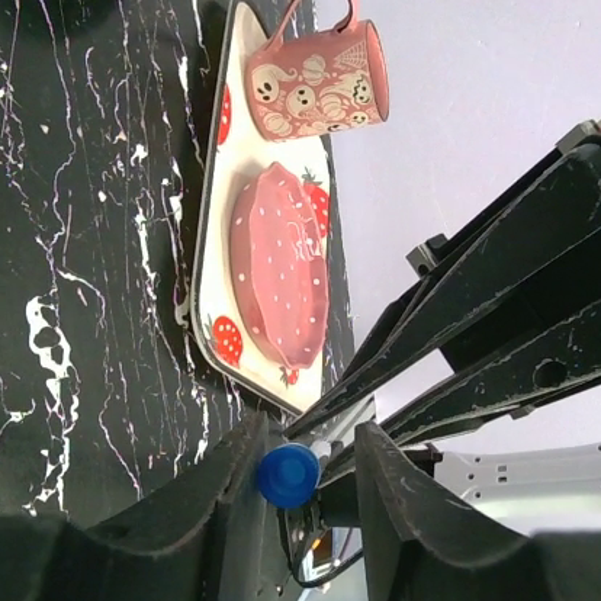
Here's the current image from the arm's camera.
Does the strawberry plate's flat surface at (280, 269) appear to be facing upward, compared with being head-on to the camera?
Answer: yes
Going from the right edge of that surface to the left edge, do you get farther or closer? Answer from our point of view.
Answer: closer
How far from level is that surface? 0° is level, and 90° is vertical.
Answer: 1°
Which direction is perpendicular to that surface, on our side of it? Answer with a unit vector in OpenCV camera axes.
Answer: (0.92, -0.08, -0.38)
